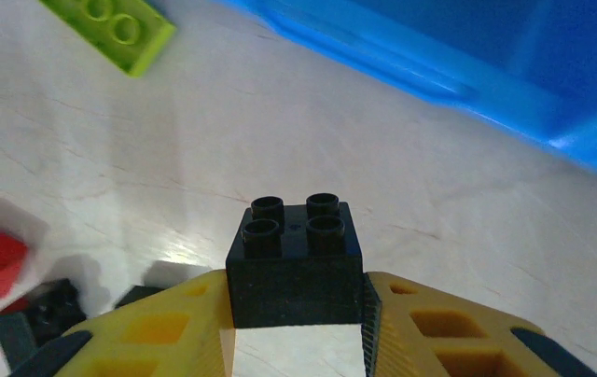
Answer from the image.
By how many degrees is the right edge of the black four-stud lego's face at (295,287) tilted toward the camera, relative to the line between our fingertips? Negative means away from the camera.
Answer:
3
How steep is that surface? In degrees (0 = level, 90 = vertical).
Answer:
4°
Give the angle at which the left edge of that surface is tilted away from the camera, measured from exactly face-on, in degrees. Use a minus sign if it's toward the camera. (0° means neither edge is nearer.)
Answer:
4
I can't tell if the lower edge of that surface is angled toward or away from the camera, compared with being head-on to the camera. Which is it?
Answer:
away
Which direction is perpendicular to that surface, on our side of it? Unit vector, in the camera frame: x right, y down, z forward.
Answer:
x=-0.05, y=0.32, z=-0.94
